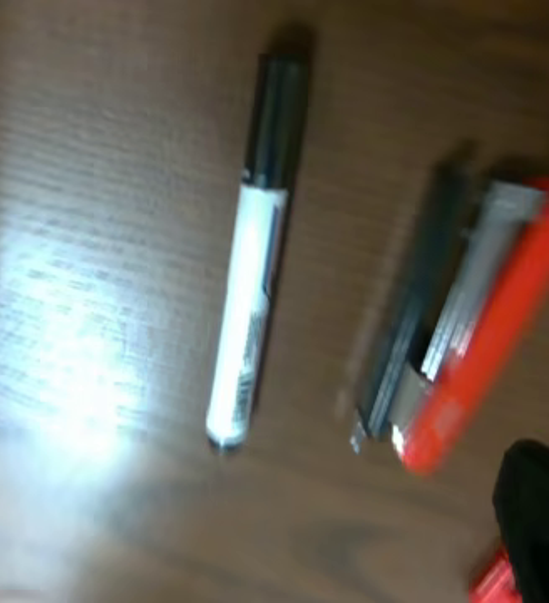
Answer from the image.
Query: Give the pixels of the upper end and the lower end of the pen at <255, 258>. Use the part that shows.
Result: <288, 54> and <223, 450>
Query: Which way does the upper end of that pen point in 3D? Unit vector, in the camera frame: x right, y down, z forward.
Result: (0.17, -0.90, -0.40)
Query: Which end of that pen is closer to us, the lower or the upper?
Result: The upper end.
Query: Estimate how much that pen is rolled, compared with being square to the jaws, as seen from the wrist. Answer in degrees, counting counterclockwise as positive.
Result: -6
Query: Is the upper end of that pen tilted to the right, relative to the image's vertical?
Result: Yes.
